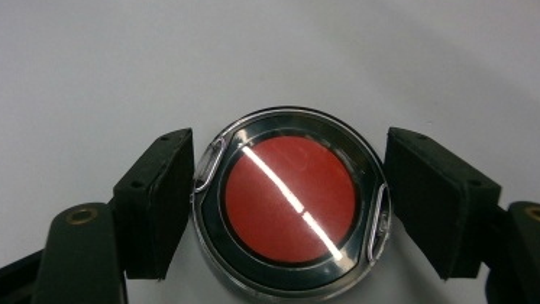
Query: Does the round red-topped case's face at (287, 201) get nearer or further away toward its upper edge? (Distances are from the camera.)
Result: Further away.
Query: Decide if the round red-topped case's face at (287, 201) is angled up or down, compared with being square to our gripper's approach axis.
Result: Up.
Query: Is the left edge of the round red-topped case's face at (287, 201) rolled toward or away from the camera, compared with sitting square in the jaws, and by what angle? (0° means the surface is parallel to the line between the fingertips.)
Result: Away by 3°.
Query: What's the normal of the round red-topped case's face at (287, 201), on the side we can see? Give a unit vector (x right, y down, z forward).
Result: (-0.02, -0.37, -0.93)
